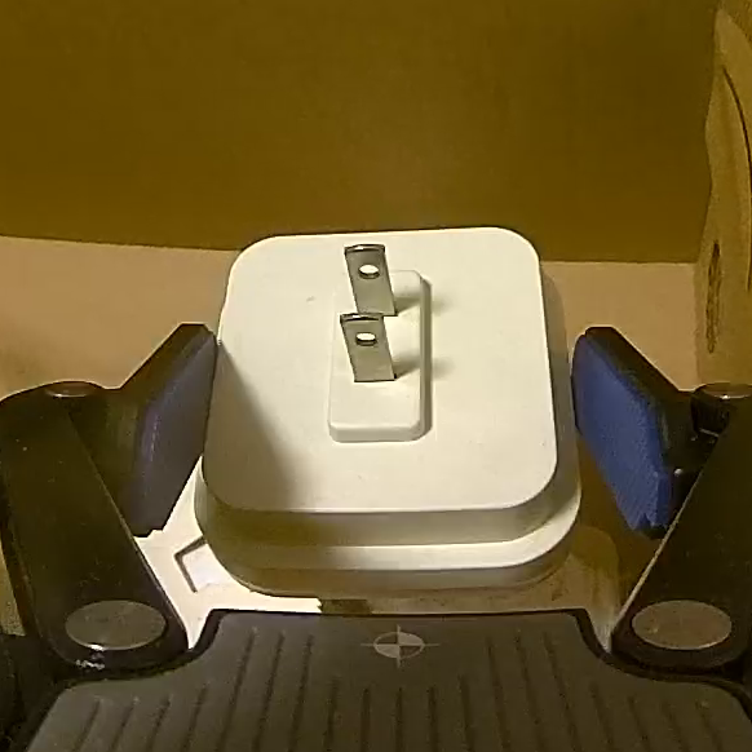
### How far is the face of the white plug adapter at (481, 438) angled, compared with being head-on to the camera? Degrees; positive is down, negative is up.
-31

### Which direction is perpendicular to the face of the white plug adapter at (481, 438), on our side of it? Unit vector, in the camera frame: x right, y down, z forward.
(-0.10, -0.57, -0.82)

